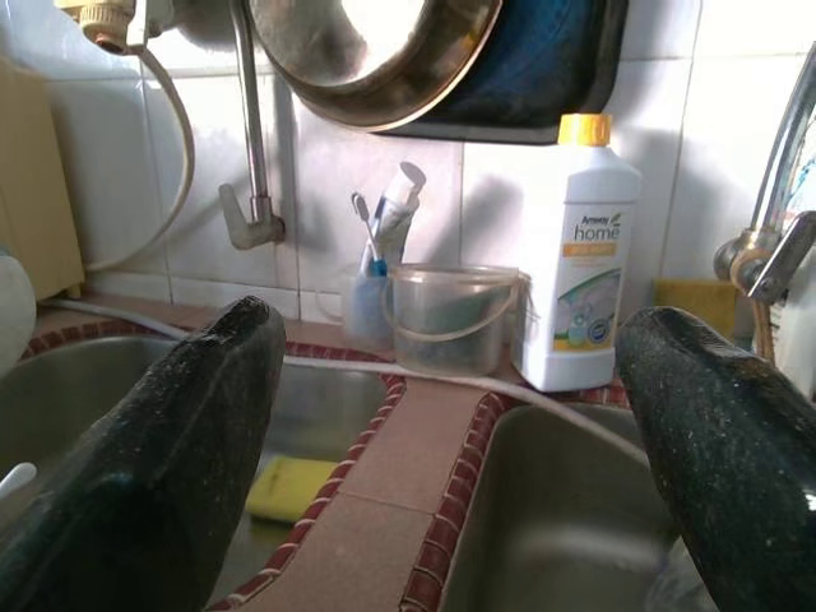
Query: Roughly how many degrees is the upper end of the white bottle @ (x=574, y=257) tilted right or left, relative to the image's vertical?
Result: Right by 5 degrees
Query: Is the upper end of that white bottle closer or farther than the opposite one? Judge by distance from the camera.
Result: Closer
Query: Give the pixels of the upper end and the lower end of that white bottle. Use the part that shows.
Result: (x=587, y=115) and (x=562, y=393)
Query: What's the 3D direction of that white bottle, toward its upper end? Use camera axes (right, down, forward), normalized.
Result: x=0.00, y=-0.96, z=-0.28
